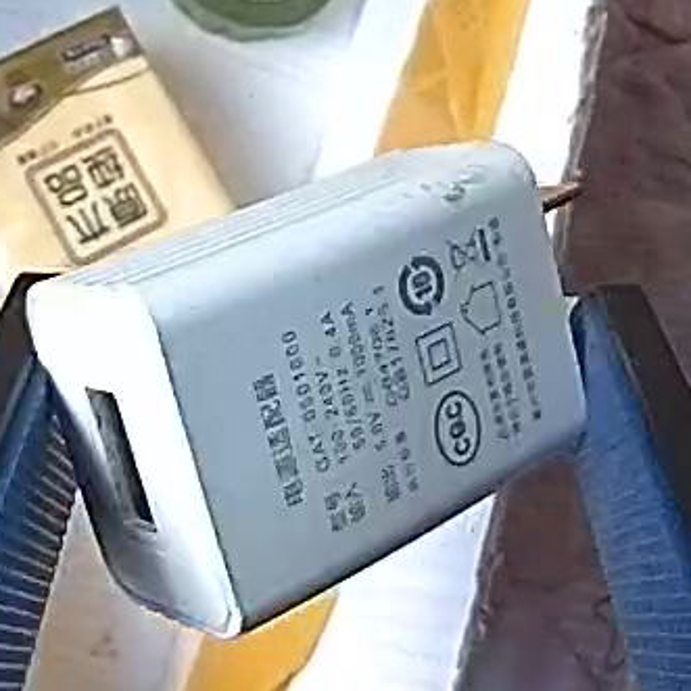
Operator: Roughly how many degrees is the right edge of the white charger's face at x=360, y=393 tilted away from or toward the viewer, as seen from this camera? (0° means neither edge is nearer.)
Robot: Away by 37 degrees.
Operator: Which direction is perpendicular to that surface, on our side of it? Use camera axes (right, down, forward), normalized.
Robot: (0.59, 0.01, -0.81)
